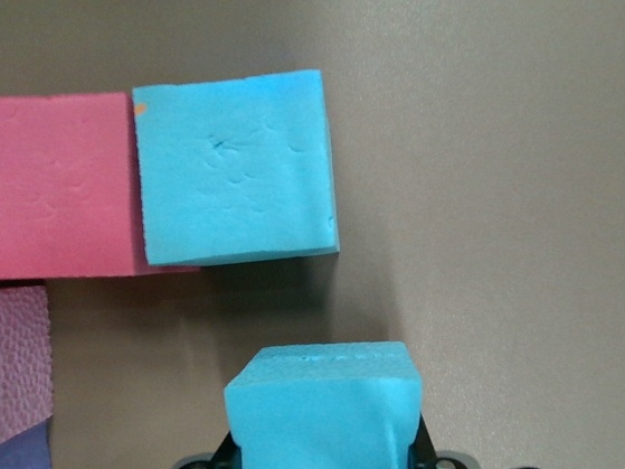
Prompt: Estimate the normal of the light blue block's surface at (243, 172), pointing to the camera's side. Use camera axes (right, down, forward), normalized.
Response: (-0.10, -0.09, -0.99)

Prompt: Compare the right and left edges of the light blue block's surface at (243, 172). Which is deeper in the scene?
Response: The left edge

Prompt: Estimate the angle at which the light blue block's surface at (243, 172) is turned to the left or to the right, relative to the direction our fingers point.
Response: 0 degrees

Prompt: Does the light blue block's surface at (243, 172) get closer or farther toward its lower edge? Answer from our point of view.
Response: Closer

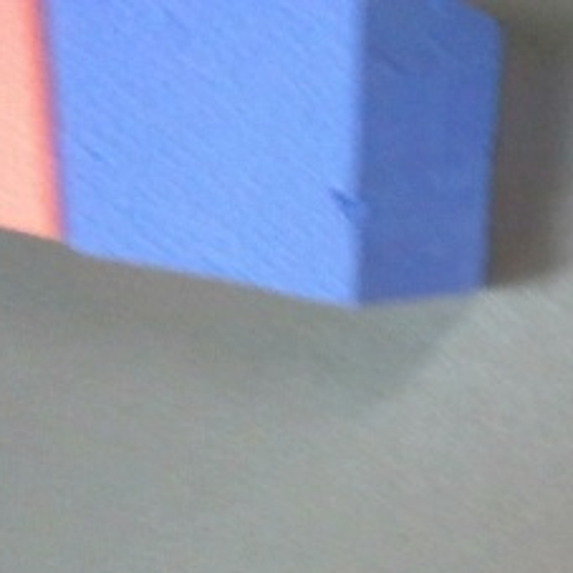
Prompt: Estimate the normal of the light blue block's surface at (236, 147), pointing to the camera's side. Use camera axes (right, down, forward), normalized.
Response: (-0.54, 0.06, -0.84)

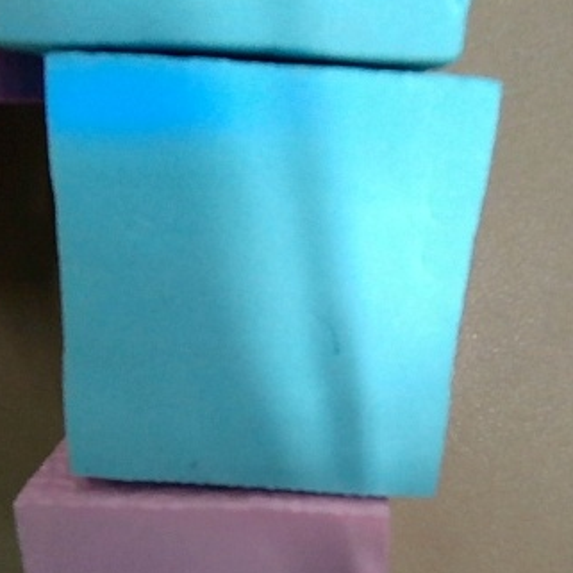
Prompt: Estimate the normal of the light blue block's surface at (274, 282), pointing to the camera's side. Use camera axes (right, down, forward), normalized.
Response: (0.01, 0.23, -0.97)

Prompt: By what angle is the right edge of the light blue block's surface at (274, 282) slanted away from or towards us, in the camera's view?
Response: Towards us by 1 degree

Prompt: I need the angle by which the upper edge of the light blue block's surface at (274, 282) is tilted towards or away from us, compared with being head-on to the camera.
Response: Towards us by 13 degrees

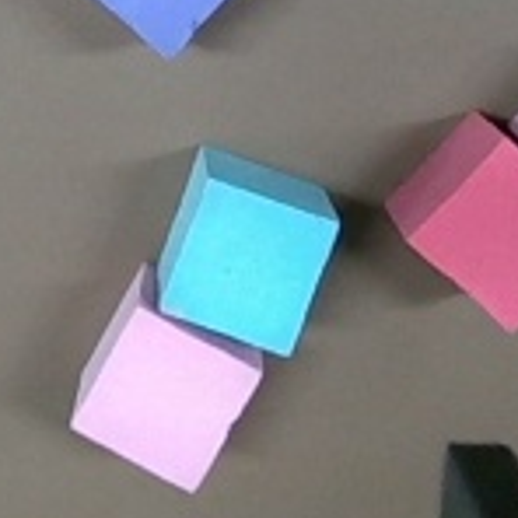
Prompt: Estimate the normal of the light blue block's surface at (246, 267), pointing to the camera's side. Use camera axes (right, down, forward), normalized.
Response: (0.07, 0.30, -0.95)

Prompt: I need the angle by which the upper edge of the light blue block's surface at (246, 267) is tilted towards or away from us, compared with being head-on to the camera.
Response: Towards us by 18 degrees

